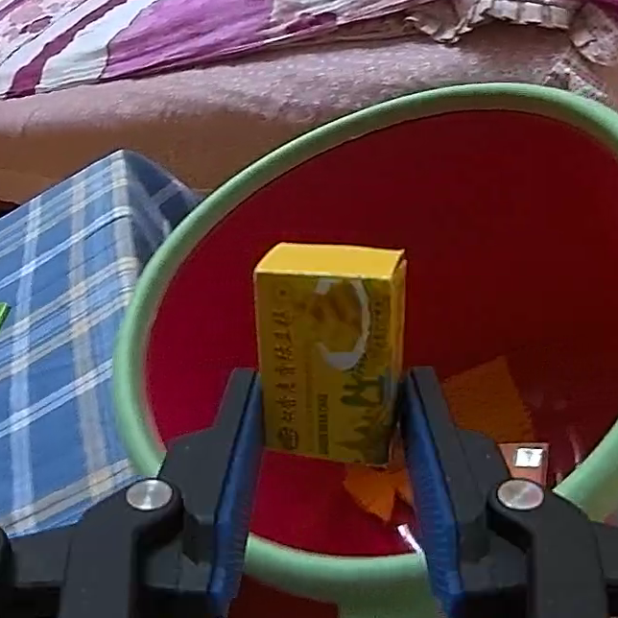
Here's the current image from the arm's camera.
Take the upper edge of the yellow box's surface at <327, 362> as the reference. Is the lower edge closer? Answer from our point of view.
nope

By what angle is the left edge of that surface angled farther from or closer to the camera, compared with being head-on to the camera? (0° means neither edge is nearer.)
13° farther from the camera

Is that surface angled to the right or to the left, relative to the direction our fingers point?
to the left

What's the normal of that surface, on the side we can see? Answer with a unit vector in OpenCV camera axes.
(-0.24, 0.30, -0.92)

